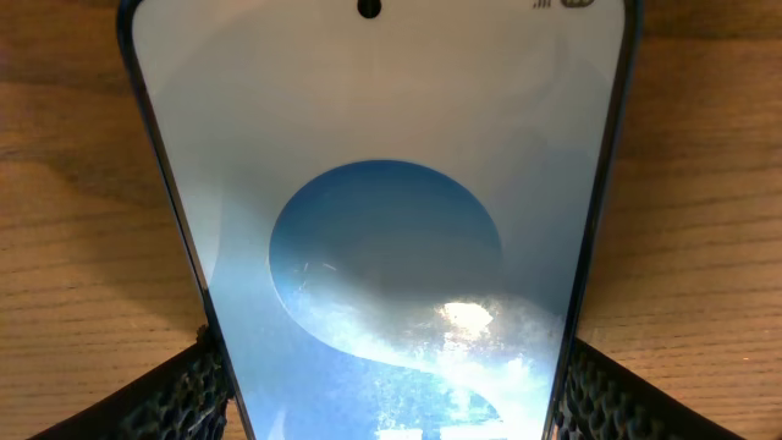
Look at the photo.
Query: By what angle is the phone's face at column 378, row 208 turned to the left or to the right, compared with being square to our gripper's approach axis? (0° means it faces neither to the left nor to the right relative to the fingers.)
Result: to the left by 2 degrees
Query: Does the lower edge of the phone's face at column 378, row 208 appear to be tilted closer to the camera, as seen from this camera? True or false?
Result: false
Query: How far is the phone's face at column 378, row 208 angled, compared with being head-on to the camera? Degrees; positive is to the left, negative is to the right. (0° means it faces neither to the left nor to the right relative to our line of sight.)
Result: 4
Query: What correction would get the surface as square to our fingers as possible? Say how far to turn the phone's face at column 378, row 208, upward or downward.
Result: 0 degrees
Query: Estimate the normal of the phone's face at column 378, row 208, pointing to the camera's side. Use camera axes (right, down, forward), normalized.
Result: (-0.04, 0.44, -0.90)
